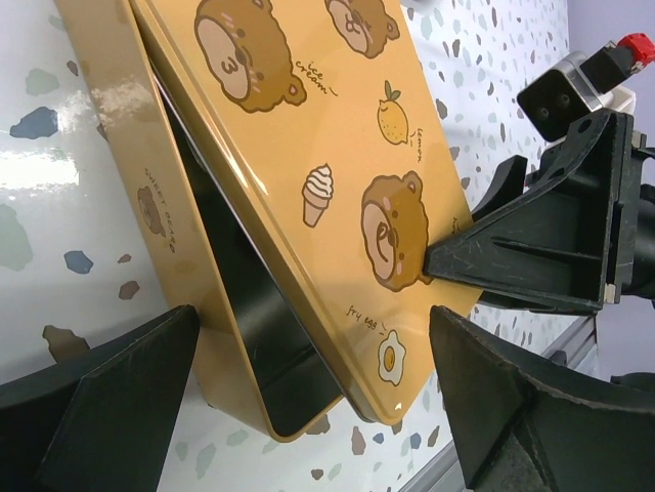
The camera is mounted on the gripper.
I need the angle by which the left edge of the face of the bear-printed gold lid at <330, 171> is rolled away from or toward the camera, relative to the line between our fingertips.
toward the camera by 41 degrees
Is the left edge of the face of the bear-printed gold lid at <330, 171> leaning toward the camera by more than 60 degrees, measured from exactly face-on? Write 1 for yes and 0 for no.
0
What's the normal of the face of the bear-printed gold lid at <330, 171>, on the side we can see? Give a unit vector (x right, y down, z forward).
x=0.66, y=-0.07, z=-0.75
